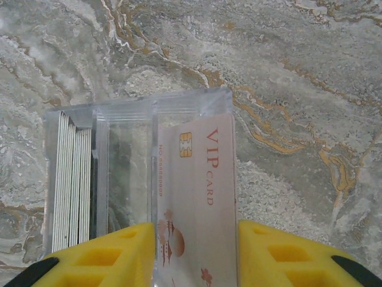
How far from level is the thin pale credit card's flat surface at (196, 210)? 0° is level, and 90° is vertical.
39 degrees.

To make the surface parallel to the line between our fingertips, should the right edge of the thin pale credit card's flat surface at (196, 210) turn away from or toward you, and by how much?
Turn it 46 degrees away from me.

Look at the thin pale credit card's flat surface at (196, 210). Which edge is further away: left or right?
Left.

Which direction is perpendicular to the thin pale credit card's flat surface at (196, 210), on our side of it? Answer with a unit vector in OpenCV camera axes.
[-0.73, -0.05, -0.68]

